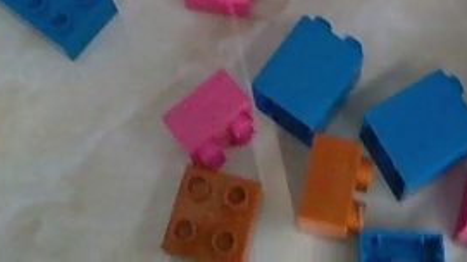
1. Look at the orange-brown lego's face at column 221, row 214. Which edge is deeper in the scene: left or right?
left
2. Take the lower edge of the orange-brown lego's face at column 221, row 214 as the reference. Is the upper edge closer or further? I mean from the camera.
further
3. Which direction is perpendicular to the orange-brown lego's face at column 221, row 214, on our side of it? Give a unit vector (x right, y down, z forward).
(-0.14, -0.28, -0.95)
